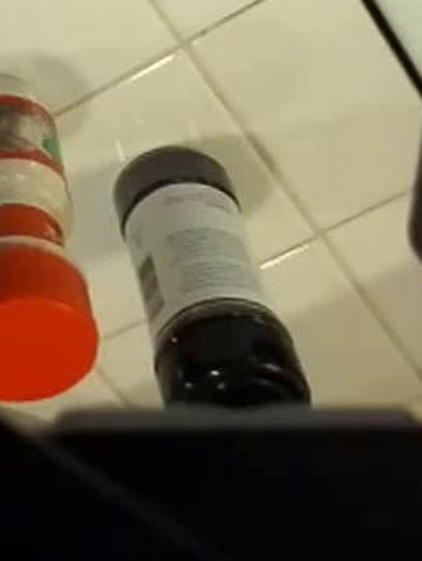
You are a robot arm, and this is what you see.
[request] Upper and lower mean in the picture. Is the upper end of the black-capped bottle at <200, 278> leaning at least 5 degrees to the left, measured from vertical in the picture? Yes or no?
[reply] Yes
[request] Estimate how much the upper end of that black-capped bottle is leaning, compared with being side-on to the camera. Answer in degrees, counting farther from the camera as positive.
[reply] 45
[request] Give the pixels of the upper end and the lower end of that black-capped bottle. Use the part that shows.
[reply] <167, 146> and <235, 419>
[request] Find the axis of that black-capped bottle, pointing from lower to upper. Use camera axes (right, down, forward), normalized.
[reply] [-0.16, -0.70, 0.70]
